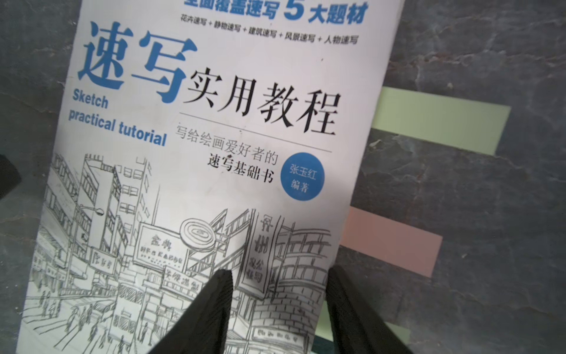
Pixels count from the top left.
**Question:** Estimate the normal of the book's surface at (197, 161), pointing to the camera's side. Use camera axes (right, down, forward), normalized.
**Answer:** [-0.14, 0.05, -0.99]

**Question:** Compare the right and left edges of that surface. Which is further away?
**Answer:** The left edge.

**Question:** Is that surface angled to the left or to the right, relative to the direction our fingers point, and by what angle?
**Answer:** To the left by 10°.

